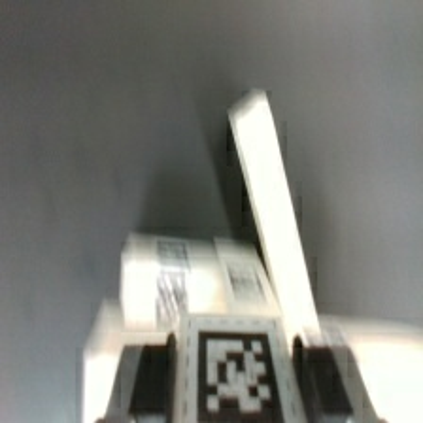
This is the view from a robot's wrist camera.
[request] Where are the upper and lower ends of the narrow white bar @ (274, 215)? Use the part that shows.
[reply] (242, 99) and (307, 338)
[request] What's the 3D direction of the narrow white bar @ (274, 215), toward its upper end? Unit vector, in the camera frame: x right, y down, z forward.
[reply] x=-0.46, y=-0.85, z=-0.26
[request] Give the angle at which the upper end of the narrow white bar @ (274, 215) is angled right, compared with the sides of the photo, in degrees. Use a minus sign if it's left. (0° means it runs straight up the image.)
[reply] -15
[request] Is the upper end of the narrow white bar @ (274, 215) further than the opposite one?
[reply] No.
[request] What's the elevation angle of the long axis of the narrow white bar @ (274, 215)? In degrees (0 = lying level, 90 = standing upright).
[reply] 0°.
